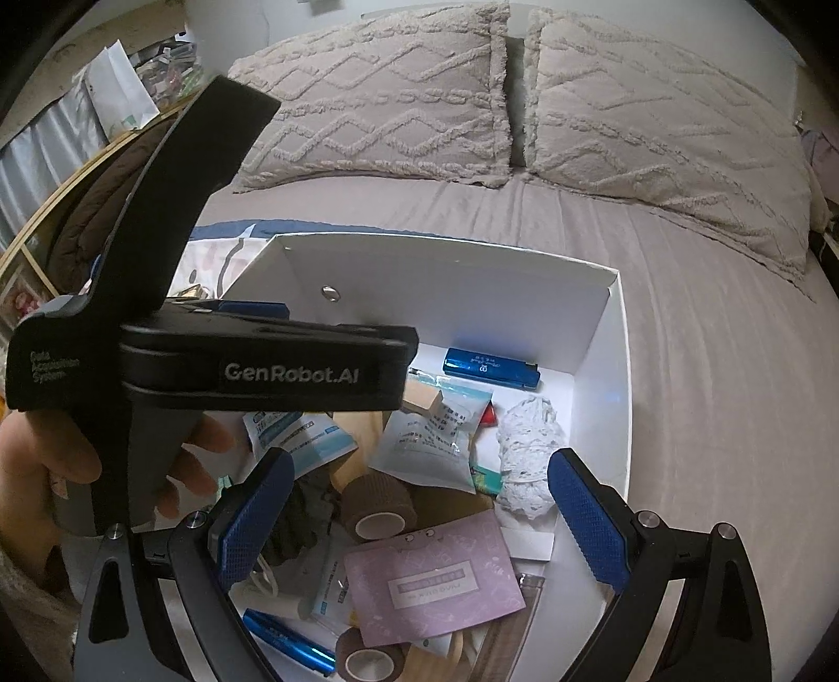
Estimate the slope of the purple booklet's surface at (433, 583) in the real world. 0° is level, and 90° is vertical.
5°
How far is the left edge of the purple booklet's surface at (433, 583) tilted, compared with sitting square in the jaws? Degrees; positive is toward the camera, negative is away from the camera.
-8
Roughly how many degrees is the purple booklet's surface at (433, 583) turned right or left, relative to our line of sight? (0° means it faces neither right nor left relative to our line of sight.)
6° left
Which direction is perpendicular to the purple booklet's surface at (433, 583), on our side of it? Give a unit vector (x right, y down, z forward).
(-0.14, -0.67, -0.72)
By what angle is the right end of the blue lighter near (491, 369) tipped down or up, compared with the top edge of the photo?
11° down
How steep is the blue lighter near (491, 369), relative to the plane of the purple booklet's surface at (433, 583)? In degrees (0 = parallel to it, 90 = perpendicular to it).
1°
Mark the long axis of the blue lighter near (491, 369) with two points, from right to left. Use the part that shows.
(539, 379) and (444, 360)
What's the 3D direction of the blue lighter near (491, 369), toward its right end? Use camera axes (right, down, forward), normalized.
(0.93, 0.17, -0.31)
